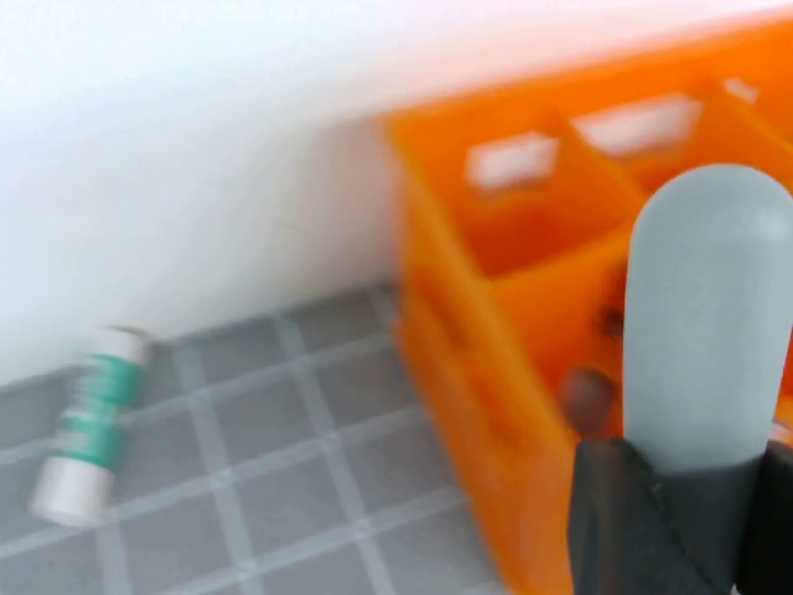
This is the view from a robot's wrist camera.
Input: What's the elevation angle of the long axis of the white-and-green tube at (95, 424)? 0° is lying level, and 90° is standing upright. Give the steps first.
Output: Ends: upper (127, 330); lower (61, 524)
Axis, lower to upper (right, down, forward): [0.10, -0.84, 0.54]
Up: [0.00, -0.61, -0.79]
Result: 5 deg.
